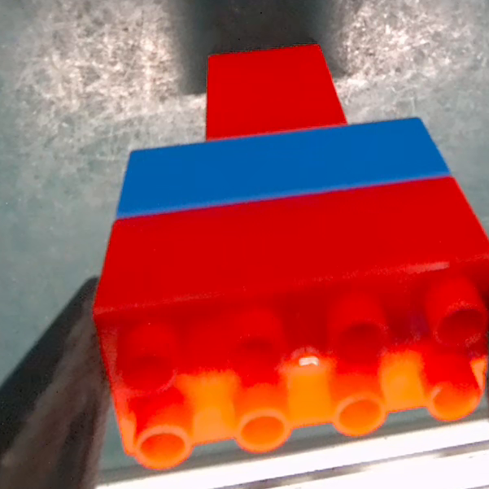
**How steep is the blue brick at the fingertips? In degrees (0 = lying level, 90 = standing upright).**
1 degree.

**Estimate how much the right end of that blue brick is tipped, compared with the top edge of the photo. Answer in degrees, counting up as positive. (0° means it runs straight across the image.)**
8

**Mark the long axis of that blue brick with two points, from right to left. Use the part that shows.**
444,142 and 115,188

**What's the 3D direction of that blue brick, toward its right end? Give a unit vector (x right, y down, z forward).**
x=0.99, y=-0.12, z=-0.03

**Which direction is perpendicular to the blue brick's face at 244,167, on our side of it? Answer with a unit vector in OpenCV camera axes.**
x=-0.08, y=-0.64, z=-0.76

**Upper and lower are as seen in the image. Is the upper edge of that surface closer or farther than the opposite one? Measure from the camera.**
Farther.

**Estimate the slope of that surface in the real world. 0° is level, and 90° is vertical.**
83 degrees.

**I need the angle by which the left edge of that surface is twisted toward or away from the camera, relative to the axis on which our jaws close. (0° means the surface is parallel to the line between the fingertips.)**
2 degrees away.

